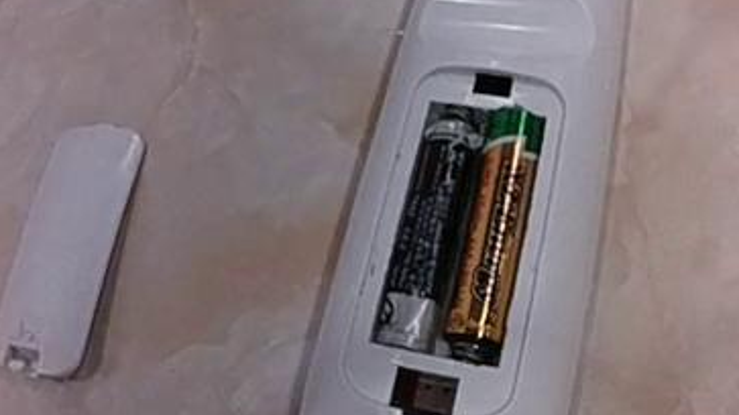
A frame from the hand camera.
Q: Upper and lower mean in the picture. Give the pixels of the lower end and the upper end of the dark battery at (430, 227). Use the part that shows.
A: (400, 347) and (461, 106)
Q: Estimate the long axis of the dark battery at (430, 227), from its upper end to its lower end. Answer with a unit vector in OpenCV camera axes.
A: x=-0.26, y=0.92, z=-0.29
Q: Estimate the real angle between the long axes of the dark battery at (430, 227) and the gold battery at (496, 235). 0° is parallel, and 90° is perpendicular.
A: 1 deg
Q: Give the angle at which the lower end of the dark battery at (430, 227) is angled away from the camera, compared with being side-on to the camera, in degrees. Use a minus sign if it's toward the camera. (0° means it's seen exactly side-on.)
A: -17
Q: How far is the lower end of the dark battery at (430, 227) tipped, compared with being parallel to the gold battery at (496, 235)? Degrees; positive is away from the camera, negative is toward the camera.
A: 1
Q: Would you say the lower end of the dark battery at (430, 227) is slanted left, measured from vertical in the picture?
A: yes
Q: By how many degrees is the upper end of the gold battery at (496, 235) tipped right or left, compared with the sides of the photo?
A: right by 12 deg
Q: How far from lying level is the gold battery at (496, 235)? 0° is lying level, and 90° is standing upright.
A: 0 deg
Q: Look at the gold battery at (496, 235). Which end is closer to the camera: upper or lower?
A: the lower end
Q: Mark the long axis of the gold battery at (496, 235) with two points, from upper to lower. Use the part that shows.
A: (522, 108) and (468, 361)
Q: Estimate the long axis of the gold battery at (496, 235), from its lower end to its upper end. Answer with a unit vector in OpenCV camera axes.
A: x=0.26, y=-0.92, z=0.31
